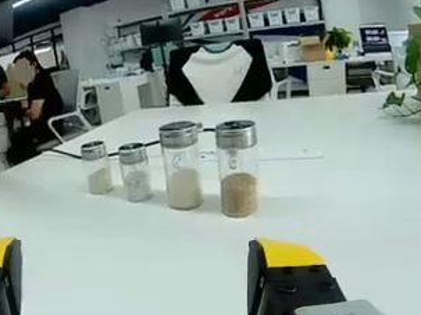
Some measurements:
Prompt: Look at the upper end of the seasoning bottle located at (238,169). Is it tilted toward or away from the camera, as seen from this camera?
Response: Toward the camera.

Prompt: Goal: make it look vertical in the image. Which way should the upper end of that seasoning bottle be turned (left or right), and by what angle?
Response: Turn it right by 2°.

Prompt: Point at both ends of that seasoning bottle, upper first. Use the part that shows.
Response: (235,120) and (239,217)

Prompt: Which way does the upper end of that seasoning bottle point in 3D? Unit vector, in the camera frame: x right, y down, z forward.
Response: [-0.08, -0.94, -0.34]

